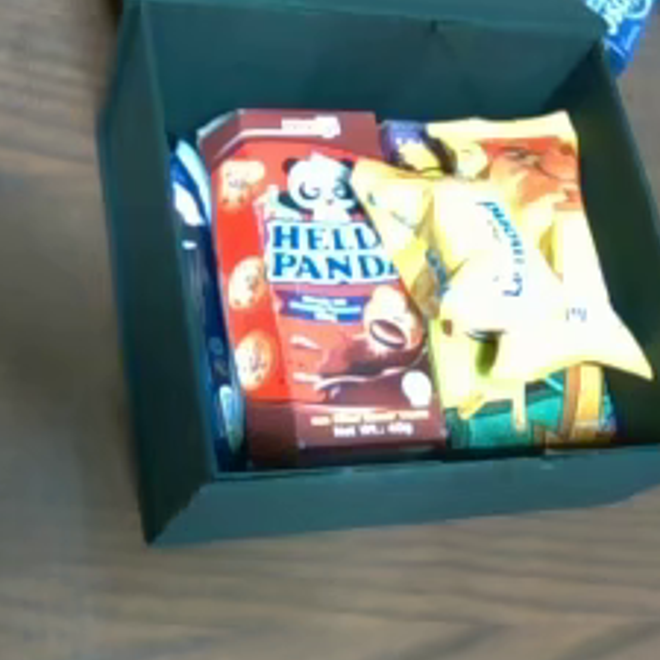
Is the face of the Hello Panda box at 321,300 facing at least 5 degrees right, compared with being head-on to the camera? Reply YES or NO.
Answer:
YES
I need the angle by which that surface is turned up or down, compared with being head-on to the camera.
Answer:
29 degrees up
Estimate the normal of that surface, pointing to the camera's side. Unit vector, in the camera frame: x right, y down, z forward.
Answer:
(0.31, -0.43, -0.85)
